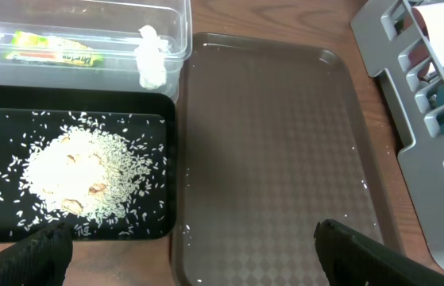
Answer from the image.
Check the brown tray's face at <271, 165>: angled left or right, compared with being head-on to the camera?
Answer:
Right
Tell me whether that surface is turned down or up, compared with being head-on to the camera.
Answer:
Up
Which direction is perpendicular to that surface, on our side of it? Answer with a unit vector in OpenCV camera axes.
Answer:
(0.25, -0.42, -0.87)
